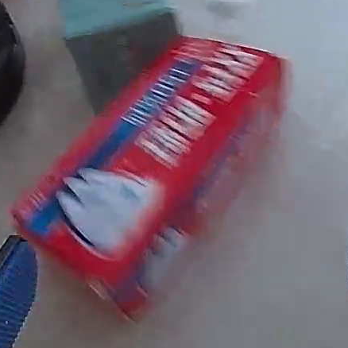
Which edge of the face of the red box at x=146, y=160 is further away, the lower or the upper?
upper
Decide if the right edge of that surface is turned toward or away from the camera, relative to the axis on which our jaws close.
toward
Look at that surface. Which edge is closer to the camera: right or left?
right
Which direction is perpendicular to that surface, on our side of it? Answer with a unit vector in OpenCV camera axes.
[-0.18, -0.58, -0.80]
